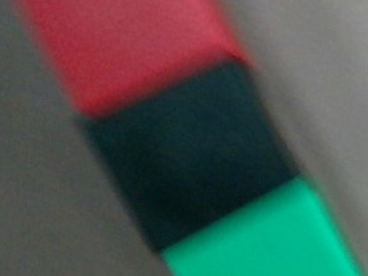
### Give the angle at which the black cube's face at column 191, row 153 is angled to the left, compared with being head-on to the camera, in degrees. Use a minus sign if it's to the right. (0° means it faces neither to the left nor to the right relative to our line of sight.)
13

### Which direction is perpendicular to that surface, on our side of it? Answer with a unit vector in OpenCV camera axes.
(-0.24, -0.02, -0.97)

